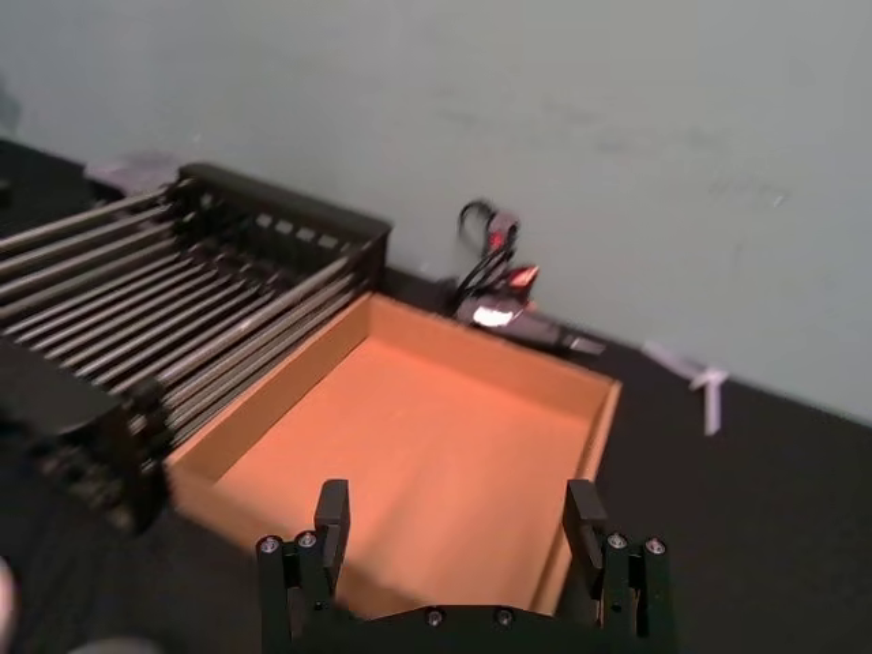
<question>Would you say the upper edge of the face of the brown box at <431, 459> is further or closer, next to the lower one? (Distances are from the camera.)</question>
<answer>Further.</answer>
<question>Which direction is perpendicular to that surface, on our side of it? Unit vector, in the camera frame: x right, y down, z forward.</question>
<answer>[0.10, -0.82, -0.56]</answer>
